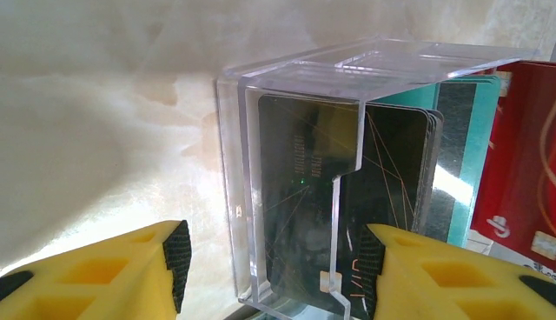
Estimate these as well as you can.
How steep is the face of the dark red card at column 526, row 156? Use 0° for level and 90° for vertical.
75 degrees

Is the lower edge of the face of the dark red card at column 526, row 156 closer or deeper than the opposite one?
deeper

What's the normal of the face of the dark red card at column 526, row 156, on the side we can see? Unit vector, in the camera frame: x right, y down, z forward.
(-0.54, 0.41, -0.74)

